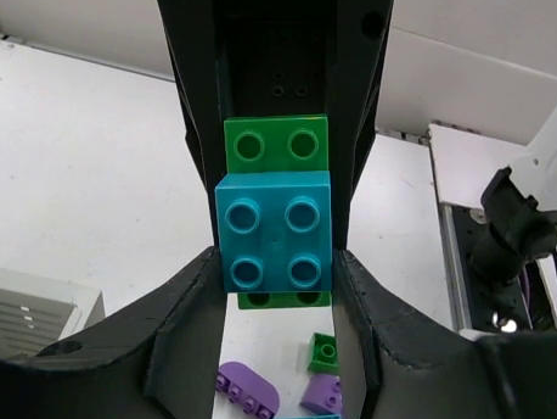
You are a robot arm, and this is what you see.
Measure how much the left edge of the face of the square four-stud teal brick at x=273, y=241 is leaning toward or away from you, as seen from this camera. 7° away
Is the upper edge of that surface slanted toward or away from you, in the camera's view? toward
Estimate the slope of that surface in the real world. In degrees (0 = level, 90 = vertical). 58°
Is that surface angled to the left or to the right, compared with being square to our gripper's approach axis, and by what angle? 5° left
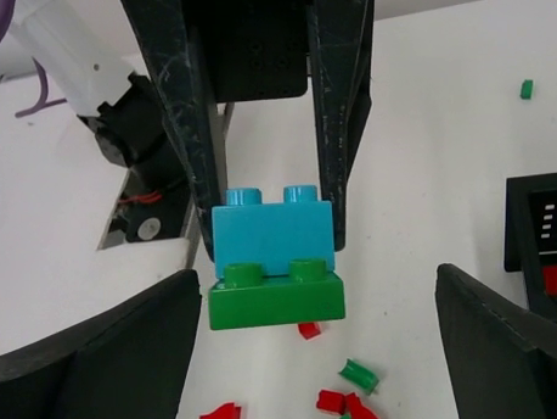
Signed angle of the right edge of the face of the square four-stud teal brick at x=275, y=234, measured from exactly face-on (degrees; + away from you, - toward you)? -1
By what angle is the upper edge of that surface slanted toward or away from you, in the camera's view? 3° away
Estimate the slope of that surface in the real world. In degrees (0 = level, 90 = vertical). 37°
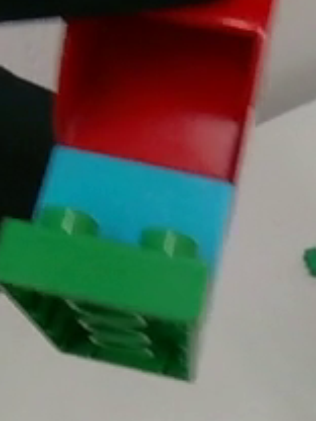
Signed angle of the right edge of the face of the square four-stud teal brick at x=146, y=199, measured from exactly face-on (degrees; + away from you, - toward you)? -3
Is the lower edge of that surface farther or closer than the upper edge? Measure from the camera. closer
